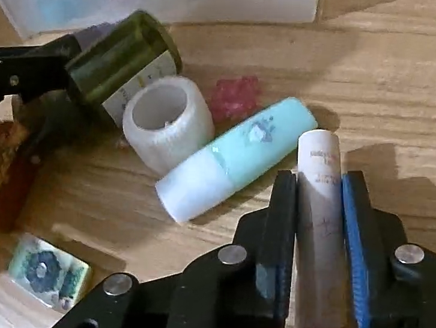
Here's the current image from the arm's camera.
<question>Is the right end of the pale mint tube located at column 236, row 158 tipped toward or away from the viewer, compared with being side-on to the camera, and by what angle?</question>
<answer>6 degrees away.</answer>
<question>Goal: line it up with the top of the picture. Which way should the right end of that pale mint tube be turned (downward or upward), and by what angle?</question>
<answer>Turn it 36 degrees down.</answer>
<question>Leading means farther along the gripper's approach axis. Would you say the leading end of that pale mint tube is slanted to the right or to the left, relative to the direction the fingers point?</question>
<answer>Right.</answer>
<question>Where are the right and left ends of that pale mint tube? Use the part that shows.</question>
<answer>column 307, row 107 and column 165, row 209</answer>
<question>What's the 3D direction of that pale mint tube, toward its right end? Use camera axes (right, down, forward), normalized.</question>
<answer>x=0.81, y=-0.58, z=0.05</answer>
